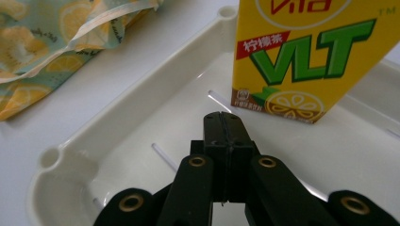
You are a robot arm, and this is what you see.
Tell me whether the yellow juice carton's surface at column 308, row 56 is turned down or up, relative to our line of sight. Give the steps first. Normal (right, down, forward): (-0.30, 0.84, -0.46)
Result: down
